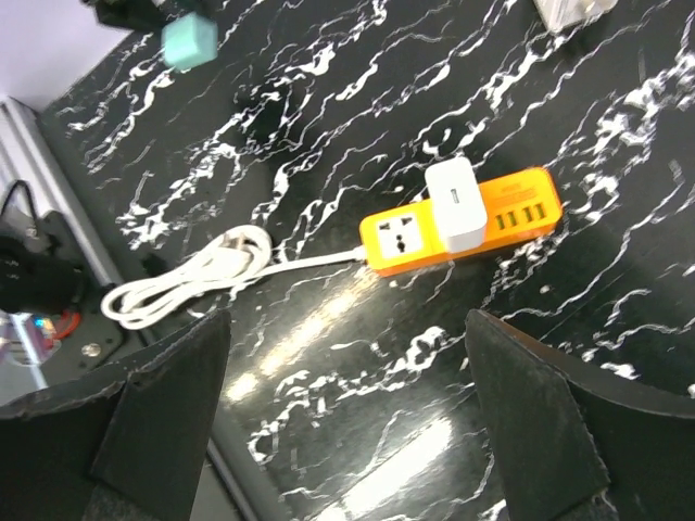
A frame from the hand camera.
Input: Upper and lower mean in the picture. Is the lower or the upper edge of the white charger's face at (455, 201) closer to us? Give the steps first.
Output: Normal (right, down, forward): (-0.30, -0.21, -0.93)
Result: lower
